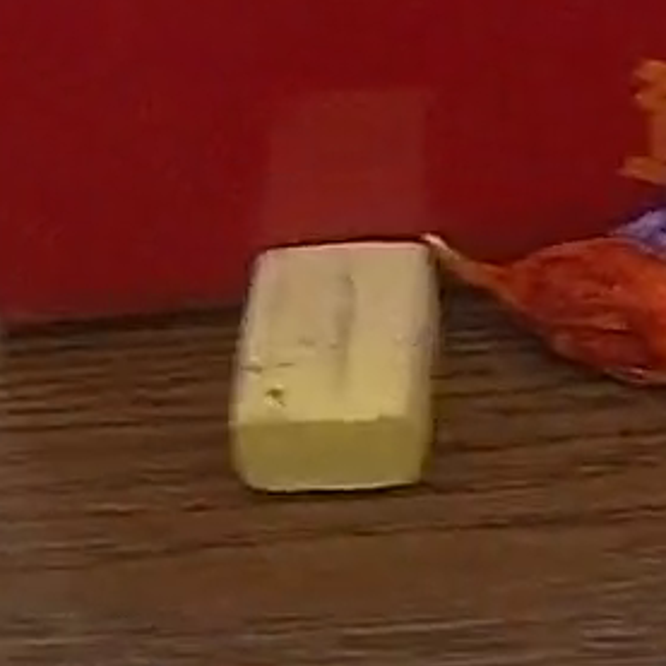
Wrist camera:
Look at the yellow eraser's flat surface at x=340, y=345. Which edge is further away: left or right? The left edge
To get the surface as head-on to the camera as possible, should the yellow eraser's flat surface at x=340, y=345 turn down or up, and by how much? Turn it down by 48 degrees
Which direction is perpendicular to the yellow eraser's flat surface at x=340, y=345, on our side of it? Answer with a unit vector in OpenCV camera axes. x=-0.12, y=-0.74, z=-0.66
